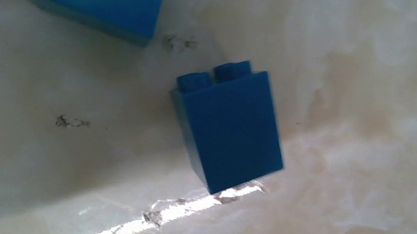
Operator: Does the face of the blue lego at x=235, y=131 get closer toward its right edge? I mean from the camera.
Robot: no
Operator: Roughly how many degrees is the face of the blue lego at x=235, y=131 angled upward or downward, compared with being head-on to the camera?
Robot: 11° down
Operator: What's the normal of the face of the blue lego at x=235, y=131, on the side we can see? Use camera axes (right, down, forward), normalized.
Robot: x=0.24, y=0.13, z=-0.96
